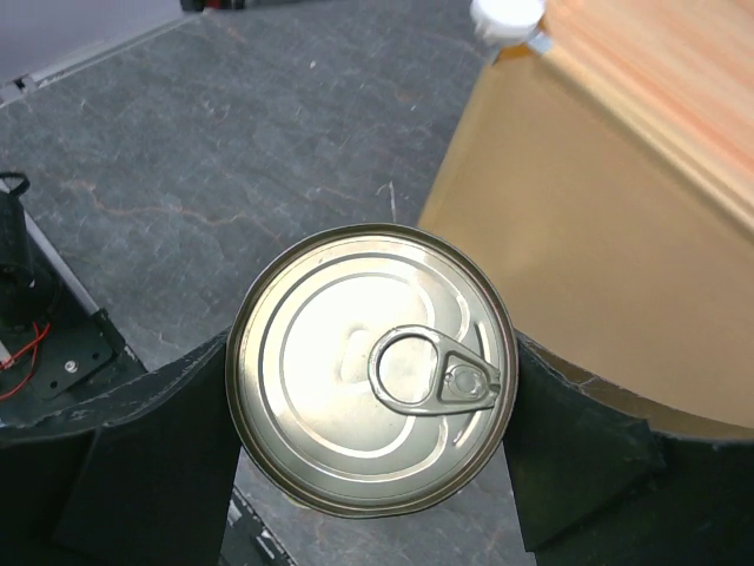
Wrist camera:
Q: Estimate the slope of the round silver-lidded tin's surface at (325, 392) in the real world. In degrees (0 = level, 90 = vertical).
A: 10°
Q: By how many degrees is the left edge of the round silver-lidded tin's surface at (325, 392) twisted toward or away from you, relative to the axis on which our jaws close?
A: 0°
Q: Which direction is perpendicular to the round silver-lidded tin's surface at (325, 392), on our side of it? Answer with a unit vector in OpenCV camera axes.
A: (0.00, -0.29, -0.96)
